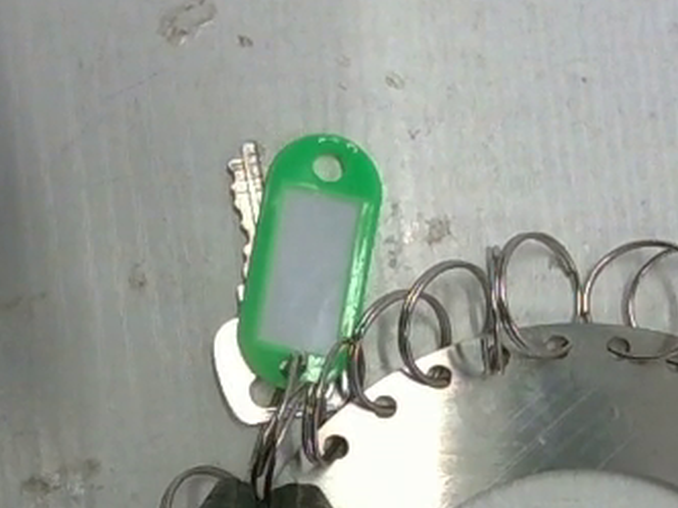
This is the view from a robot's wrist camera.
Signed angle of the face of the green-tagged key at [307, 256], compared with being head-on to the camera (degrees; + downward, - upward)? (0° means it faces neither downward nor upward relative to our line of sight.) -14
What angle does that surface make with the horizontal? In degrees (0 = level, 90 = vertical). 1°
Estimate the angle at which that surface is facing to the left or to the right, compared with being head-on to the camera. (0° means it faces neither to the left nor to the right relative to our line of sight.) right by 3°
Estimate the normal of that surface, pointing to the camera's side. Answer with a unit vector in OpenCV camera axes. [0.09, -0.24, -0.97]
